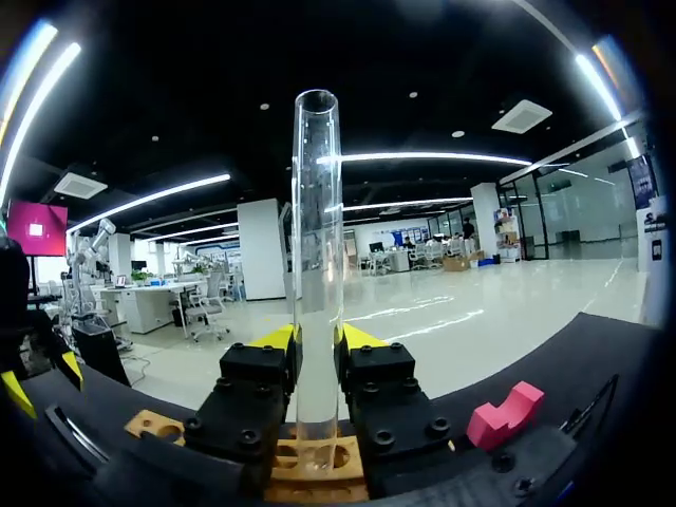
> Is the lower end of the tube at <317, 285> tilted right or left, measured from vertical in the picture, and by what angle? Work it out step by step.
Ends: lower <322, 475>; upper <316, 90>
Result: 1 degree right
